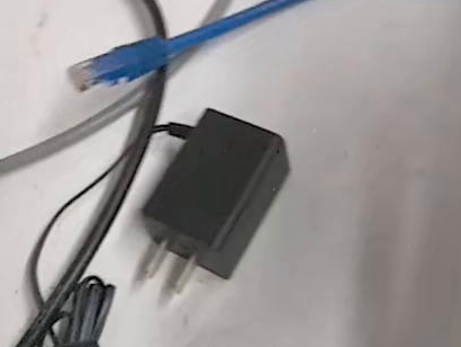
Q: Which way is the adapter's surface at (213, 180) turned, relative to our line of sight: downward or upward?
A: Up.
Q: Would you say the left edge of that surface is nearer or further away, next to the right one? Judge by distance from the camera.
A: Further away.
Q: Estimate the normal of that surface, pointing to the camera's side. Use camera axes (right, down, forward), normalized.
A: x=-0.19, y=-0.52, z=-0.83
